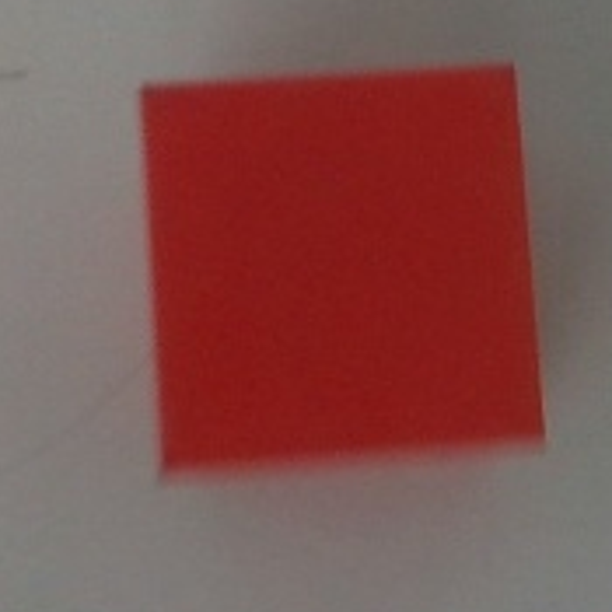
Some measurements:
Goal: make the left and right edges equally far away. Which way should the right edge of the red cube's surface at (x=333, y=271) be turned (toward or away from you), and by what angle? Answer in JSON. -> {"turn": "toward", "degrees": 4}
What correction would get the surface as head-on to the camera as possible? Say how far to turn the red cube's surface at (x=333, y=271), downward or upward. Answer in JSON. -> {"turn": "down", "degrees": 5}
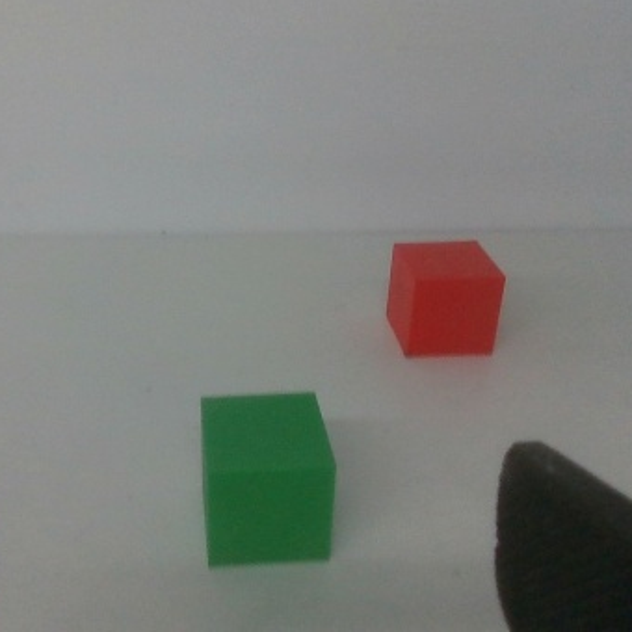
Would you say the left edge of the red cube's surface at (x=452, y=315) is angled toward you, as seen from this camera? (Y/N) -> Y
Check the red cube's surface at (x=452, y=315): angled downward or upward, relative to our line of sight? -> Down.
